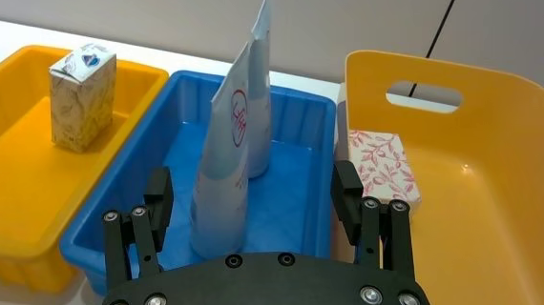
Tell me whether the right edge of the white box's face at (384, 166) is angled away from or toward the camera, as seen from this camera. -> Away from the camera.
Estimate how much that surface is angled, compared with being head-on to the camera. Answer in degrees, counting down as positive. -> -47
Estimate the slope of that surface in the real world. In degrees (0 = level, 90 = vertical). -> 2°.
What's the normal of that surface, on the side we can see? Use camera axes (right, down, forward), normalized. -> x=0.12, y=-0.72, z=-0.68
